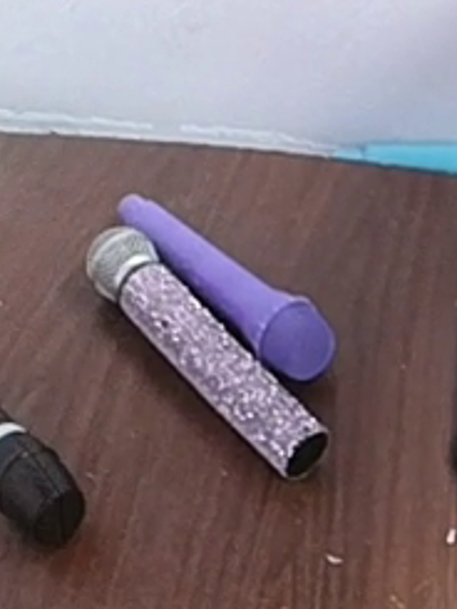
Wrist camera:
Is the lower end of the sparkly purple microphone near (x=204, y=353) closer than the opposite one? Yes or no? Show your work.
Ends: lower (x=314, y=464); upper (x=97, y=238)
Axis, upper to lower (right, down, forward): (0.58, 0.54, -0.61)
Result: Yes

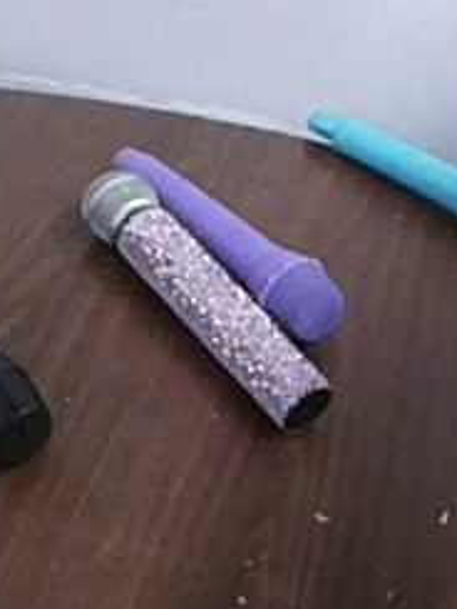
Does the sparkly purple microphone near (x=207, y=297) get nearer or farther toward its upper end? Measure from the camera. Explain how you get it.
Ends: upper (x=97, y=178); lower (x=315, y=419)
Axis, lower to upper (right, down, forward): (-0.55, -0.61, 0.58)
Result: Farther

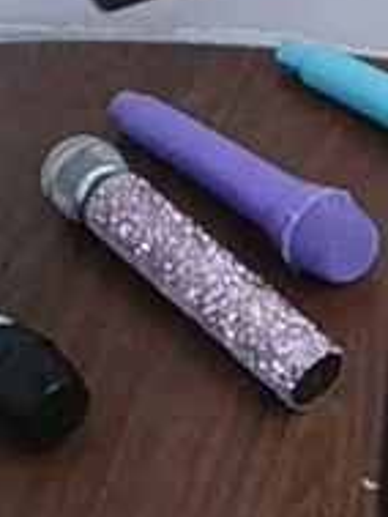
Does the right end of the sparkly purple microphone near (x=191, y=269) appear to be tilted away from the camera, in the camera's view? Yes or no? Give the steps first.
Ends: right (x=328, y=390); left (x=50, y=152)
Axis, left to right (right, down, forward): (0.60, 0.52, -0.61)
Result: No

